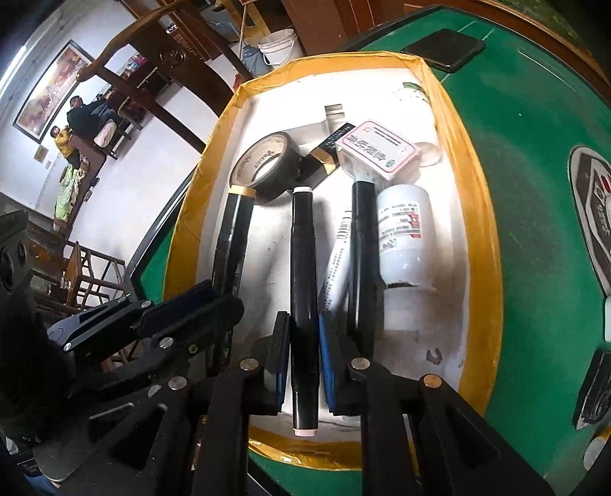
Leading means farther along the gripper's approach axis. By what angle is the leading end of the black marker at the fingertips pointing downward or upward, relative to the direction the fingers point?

Up by 56 deg

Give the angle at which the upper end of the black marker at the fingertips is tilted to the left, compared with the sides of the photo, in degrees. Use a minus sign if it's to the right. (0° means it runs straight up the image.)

1

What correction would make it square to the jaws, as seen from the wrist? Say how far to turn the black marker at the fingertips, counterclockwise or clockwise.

Turn it CW by 2 deg

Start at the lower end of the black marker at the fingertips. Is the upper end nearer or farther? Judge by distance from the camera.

Farther

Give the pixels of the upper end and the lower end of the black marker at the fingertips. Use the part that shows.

(301, 186) and (306, 436)

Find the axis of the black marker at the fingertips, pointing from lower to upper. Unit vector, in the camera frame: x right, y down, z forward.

[-0.03, -0.93, 0.37]

